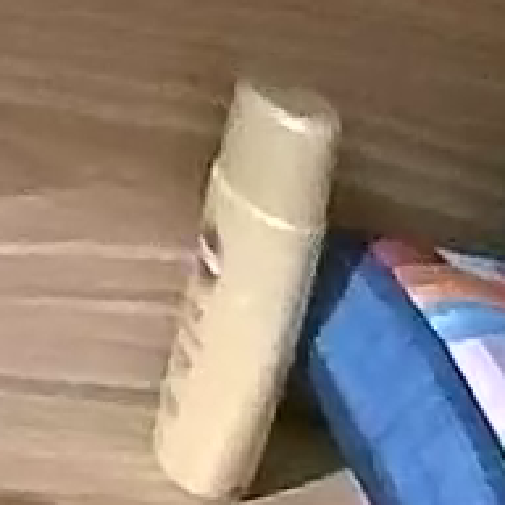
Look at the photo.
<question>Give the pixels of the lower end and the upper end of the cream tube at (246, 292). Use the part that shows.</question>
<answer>(195, 495) and (286, 87)</answer>
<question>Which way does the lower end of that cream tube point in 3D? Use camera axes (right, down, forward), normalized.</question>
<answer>(-0.21, 0.90, 0.37)</answer>
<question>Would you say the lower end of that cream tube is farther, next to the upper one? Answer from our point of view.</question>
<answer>yes</answer>
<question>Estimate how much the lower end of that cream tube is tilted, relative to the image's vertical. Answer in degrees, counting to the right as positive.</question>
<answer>-13</answer>
